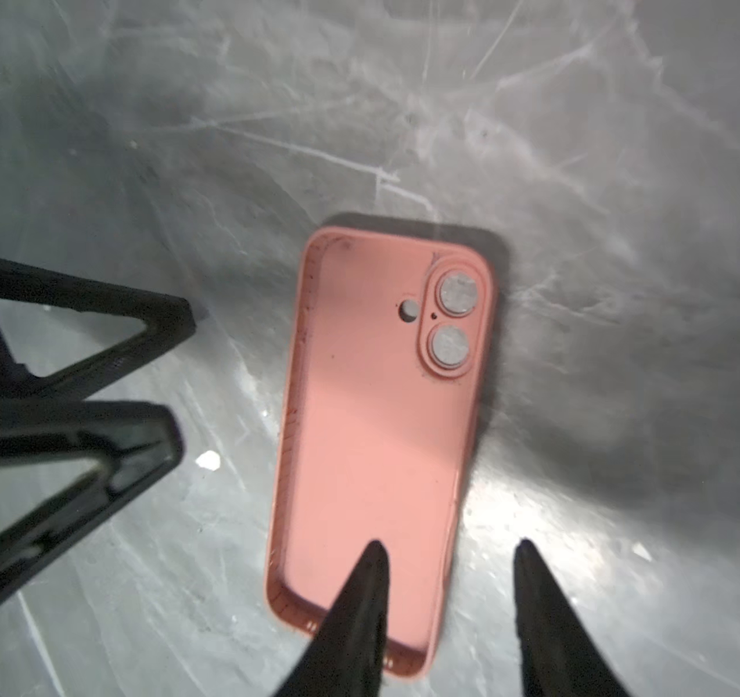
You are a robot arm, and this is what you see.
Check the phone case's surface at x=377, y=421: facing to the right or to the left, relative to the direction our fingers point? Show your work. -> Normal (right, down, forward): x=-0.46, y=0.09, z=-0.88
Fingers: x=0.16, y=-0.47, z=0.87
Result: to the left
